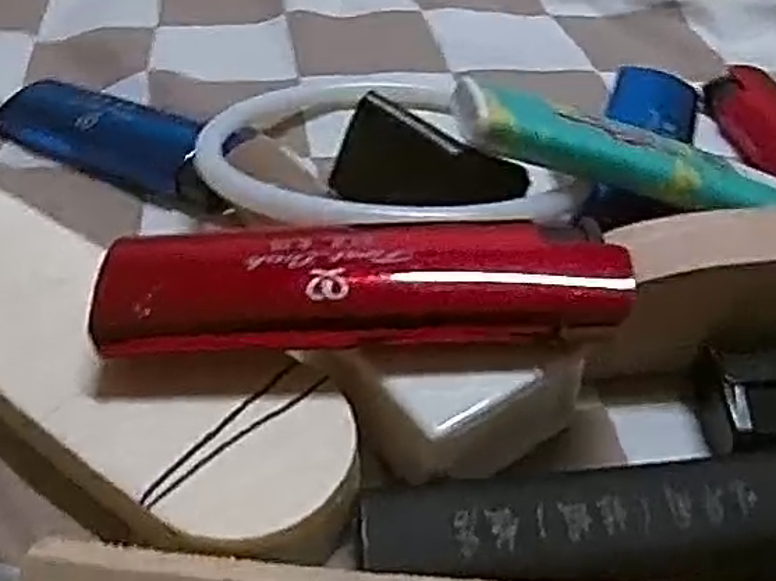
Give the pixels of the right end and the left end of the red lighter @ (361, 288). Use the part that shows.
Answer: (634, 282) and (88, 302)
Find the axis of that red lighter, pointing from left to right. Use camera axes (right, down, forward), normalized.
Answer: [1.00, -0.03, -0.01]
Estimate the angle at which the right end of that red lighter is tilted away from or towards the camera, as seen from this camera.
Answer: Towards the camera by 3°.
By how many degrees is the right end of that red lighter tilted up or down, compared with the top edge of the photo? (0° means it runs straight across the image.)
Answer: Up by 2°.
